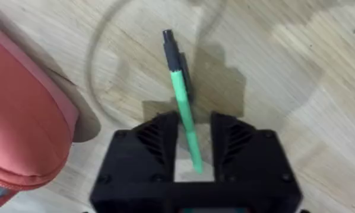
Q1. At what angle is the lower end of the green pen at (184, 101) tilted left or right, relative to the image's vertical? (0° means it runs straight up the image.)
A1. right by 12 deg

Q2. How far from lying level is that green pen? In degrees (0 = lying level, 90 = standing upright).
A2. 0 deg

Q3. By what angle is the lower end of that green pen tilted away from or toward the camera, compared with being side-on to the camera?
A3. away by 26 deg

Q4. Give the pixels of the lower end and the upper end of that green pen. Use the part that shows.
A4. (199, 173) and (169, 29)

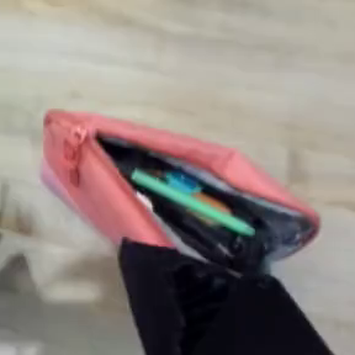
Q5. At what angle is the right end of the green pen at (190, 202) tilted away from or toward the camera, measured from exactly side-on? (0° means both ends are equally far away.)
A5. away by 15 deg

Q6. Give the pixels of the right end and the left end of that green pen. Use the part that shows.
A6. (254, 234) and (132, 173)

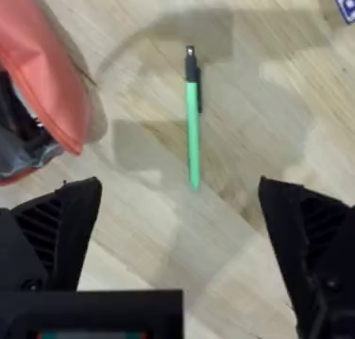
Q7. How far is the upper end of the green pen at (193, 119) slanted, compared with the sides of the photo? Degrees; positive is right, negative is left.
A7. -1

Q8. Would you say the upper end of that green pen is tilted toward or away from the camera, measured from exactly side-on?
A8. toward

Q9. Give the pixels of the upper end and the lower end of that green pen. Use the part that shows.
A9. (191, 46) and (195, 189)

